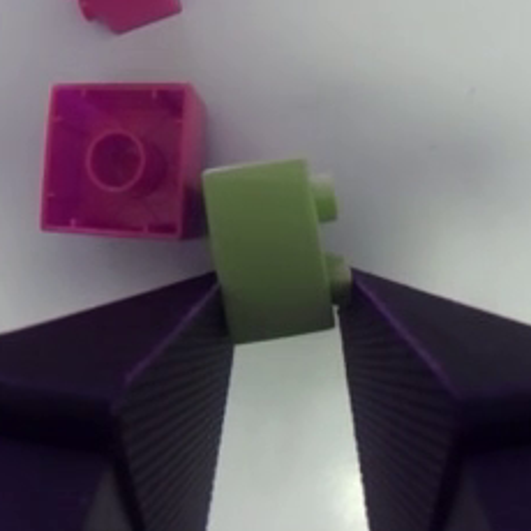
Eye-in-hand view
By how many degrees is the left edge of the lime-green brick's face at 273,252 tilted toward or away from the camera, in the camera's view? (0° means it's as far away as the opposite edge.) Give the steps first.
Normal (right, down, forward): (-0.02, 0.23, -0.97)
Result: 0°
